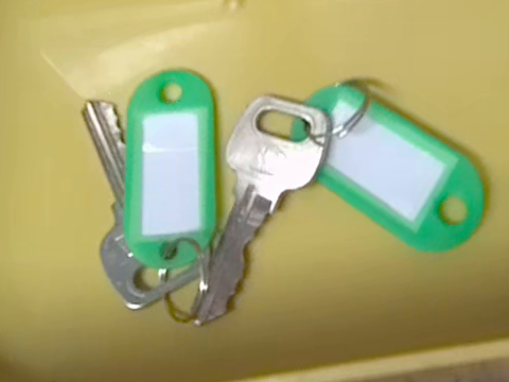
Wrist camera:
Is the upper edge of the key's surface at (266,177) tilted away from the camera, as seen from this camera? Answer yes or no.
Yes

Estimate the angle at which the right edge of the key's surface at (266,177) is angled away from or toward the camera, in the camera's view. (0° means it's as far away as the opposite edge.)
Toward by 18 degrees

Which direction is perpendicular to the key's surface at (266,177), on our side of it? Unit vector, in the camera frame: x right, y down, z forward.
(-0.31, -0.31, -0.90)

